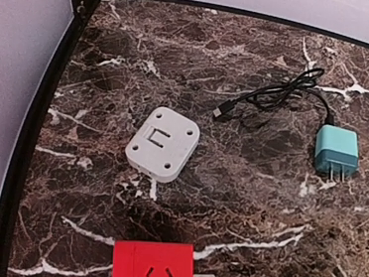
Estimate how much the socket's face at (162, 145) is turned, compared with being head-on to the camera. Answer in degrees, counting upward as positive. 28
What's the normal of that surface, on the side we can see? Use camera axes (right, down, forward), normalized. (0.03, -0.48, -0.88)
